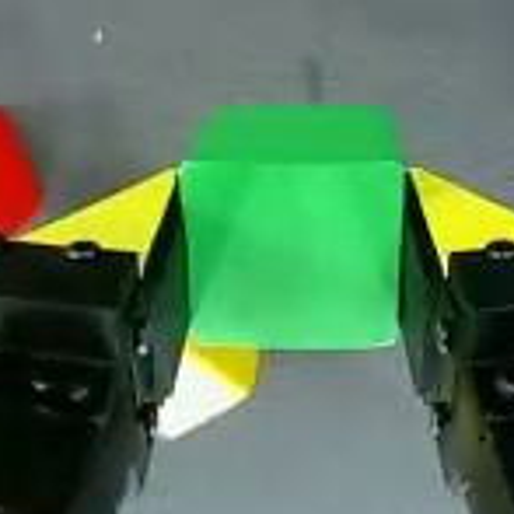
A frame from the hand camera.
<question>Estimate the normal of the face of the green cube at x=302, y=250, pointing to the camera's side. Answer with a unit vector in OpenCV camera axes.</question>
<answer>[-0.09, 0.53, -0.85]</answer>
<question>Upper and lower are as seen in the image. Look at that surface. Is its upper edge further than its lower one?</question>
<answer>no</answer>
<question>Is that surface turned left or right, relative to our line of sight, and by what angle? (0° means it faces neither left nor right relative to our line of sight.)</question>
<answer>2 deg left</answer>
